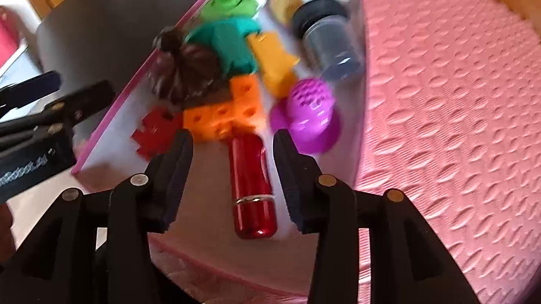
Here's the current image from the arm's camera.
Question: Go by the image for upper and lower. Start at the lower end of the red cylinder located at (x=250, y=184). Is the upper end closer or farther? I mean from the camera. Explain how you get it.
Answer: Ends: upper (x=242, y=129); lower (x=258, y=239)
Axis, lower to upper (right, down, forward): x=-0.19, y=-0.87, z=0.46
Result: Farther.

